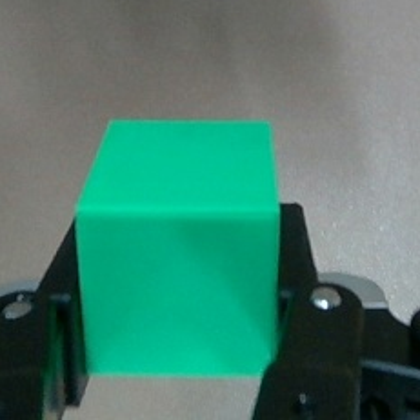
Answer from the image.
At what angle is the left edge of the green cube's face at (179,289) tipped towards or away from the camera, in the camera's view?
5 deg away from the camera
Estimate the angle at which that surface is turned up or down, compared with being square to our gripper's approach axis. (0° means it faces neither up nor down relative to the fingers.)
2 deg down
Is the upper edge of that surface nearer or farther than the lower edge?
nearer
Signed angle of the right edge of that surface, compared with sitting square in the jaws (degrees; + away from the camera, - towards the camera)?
-1
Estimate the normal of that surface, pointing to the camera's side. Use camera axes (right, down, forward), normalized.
x=-0.04, y=0.44, z=-0.90
